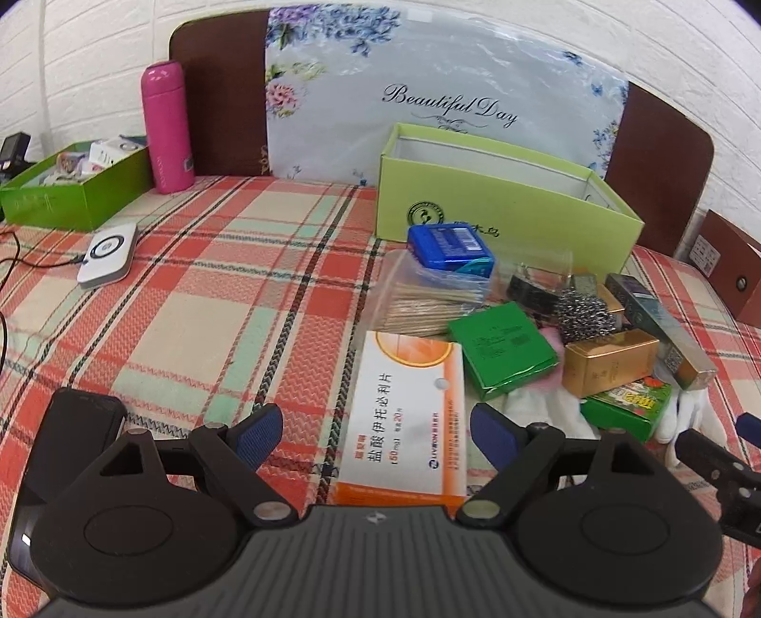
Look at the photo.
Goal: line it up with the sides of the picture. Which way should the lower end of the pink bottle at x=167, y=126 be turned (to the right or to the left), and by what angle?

turn it left by 7 degrees

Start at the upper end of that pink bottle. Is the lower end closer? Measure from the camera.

no

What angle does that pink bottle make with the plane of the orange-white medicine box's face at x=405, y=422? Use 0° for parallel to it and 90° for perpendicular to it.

88 degrees

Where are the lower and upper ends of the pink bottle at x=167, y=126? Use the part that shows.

x=177, y=192 and x=161, y=61

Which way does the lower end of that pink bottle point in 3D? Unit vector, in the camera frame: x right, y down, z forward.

[-0.10, 0.73, 0.68]

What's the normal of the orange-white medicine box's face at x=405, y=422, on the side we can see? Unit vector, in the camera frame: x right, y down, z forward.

[0.11, -0.75, -0.65]

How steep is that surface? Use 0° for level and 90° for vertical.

2 degrees

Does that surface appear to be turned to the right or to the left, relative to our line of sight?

right

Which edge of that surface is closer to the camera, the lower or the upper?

lower

